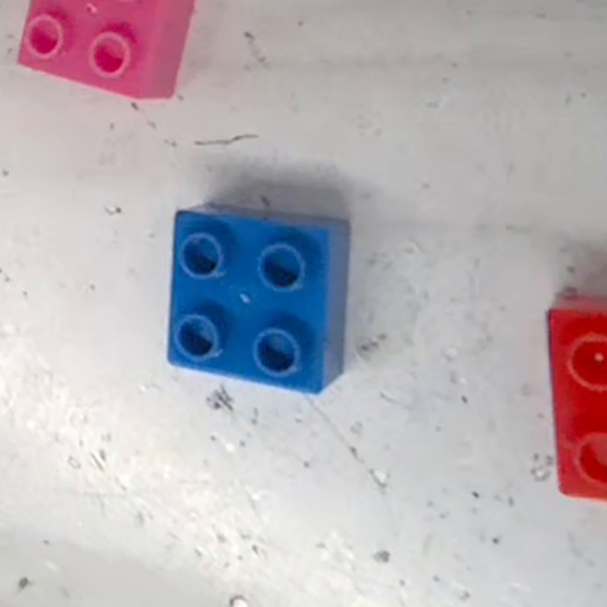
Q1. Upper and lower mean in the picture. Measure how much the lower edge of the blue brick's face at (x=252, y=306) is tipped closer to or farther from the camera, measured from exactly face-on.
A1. farther by 9 degrees

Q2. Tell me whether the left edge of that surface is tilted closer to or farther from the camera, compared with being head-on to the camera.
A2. farther

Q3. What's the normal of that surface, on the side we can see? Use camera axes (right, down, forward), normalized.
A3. [-0.29, 0.14, -0.95]

